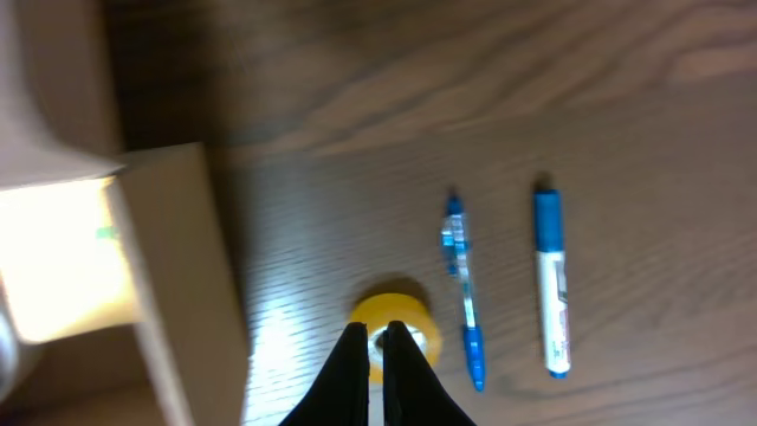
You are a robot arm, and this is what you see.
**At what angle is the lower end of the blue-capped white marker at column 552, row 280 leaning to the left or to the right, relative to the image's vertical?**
Right by 5 degrees.

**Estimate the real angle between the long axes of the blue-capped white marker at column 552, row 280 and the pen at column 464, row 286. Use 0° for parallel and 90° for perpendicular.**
1 degree.

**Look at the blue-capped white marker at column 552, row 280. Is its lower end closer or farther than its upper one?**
Farther.

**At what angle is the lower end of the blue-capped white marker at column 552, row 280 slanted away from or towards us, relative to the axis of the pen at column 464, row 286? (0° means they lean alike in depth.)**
Towards by 1 degree.

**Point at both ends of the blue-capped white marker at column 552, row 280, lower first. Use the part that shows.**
column 559, row 378 and column 544, row 189

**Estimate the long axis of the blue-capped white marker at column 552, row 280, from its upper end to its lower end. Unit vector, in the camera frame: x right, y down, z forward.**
[0.21, 0.93, 0.29]

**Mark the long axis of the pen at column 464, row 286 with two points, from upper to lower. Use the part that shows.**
column 447, row 192 and column 483, row 391

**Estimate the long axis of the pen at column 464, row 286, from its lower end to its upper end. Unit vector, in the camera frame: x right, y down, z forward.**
[-0.22, -0.93, -0.30]

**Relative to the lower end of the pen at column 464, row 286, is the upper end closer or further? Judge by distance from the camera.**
Closer.

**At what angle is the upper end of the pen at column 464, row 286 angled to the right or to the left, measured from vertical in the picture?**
Left by 10 degrees.

